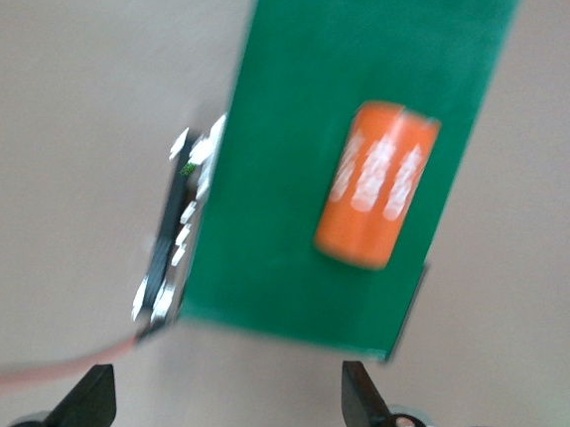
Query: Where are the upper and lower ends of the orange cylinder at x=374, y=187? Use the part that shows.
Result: x=399, y=105 and x=350, y=264
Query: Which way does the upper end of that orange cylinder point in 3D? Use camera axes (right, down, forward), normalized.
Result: [0.25, -0.95, -0.17]
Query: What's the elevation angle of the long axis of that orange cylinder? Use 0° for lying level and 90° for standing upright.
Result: 2 deg
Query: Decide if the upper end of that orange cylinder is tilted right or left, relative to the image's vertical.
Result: right
